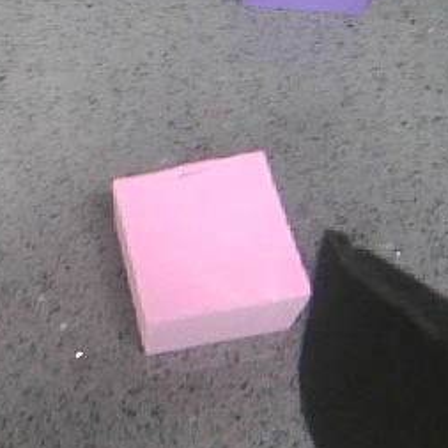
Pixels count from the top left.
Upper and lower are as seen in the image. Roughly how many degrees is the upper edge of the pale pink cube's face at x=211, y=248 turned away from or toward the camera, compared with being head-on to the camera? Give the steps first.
Normal (right, down, forward): [0.08, -0.32, -0.94]
Result: away from the camera by 17 degrees
